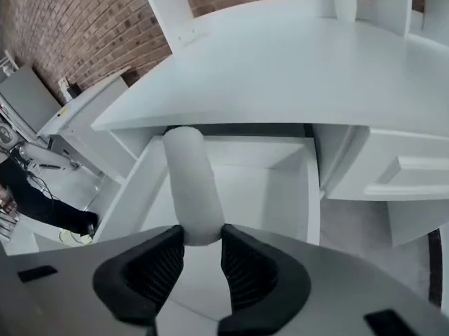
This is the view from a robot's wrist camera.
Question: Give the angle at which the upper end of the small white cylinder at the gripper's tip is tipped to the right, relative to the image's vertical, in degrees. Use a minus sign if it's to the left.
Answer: -10

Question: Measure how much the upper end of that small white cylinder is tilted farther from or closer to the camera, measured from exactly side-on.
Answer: 0 degrees

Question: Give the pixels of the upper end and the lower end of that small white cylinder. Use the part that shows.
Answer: (183,126) and (205,245)

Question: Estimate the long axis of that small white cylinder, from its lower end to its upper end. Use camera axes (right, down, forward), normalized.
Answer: (-0.20, -0.98, 0.06)

